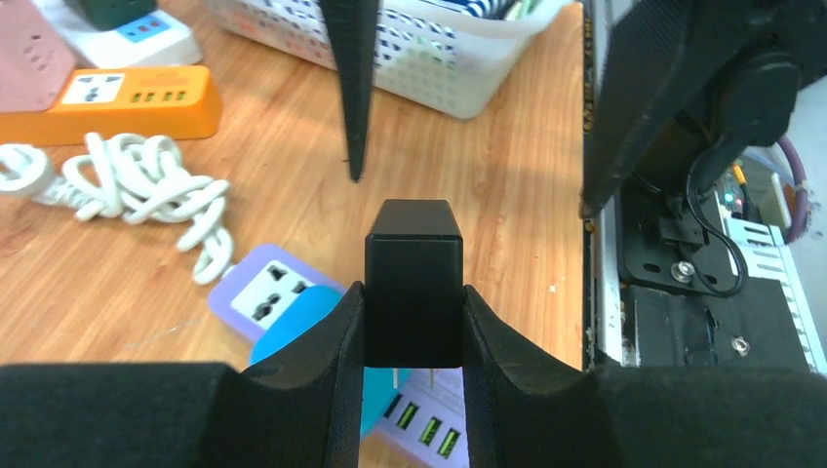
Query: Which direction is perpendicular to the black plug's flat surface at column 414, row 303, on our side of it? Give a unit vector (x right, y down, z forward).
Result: x=-0.02, y=0.17, z=-0.98
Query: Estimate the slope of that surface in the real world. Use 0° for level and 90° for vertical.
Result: 44 degrees
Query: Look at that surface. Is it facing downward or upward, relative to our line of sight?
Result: Downward
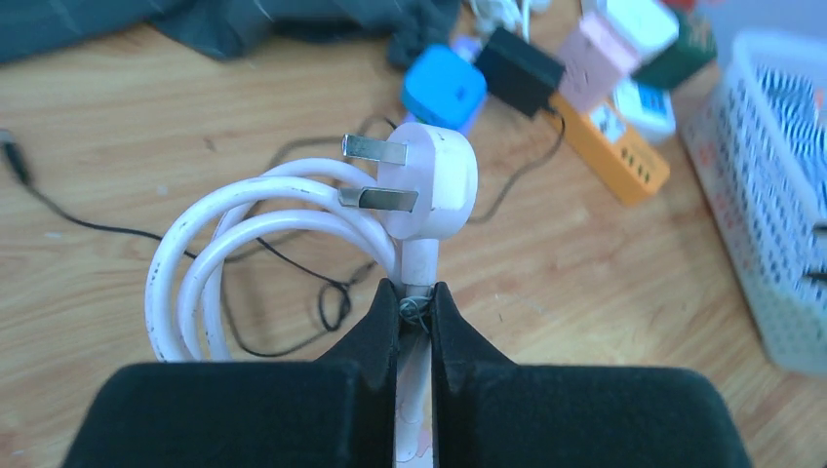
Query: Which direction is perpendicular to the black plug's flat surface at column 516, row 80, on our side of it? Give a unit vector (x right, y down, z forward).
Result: x=-0.40, y=0.76, z=-0.51
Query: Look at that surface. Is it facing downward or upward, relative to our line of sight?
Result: Downward
